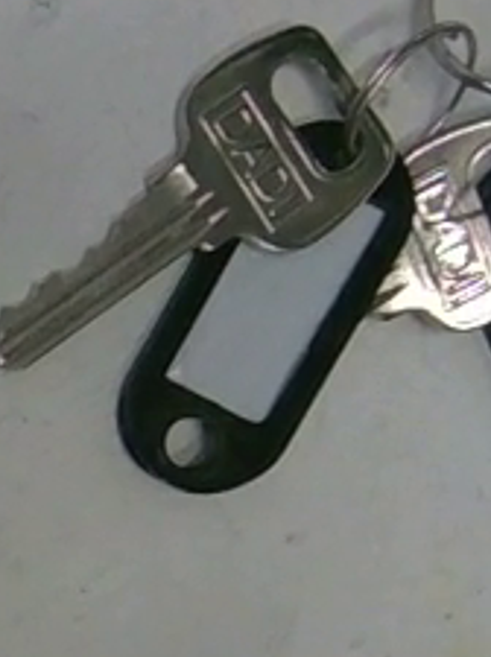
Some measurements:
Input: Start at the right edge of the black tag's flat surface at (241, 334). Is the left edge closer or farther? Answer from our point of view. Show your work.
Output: Normal (right, down, forward): [0.50, -0.06, -0.87]
Result: Closer
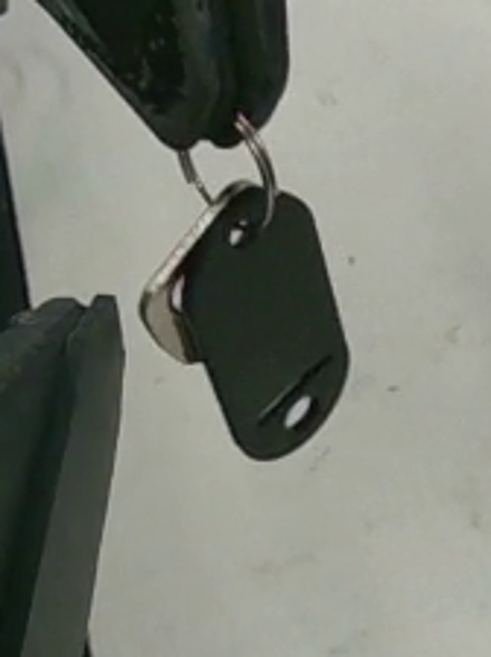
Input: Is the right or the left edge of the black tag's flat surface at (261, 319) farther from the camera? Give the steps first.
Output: Normal (right, down, forward): [0.55, 0.33, -0.77]
Result: Right
